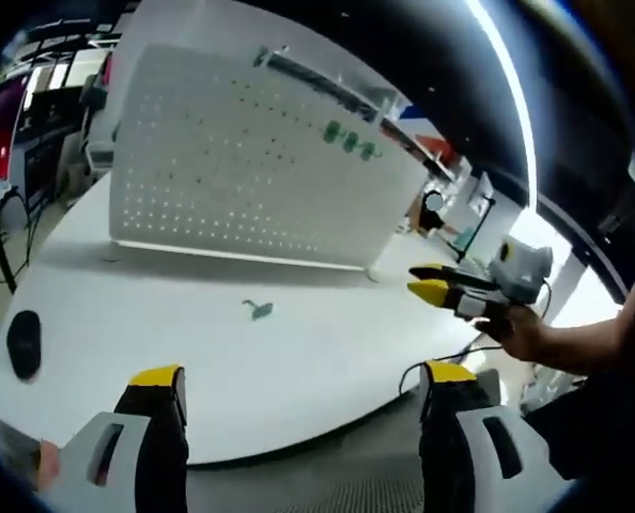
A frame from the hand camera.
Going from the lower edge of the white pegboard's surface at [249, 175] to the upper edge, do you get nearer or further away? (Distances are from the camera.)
Nearer.
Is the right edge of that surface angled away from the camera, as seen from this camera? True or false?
True.
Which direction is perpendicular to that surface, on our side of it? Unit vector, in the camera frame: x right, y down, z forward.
[0.43, 0.60, -0.67]
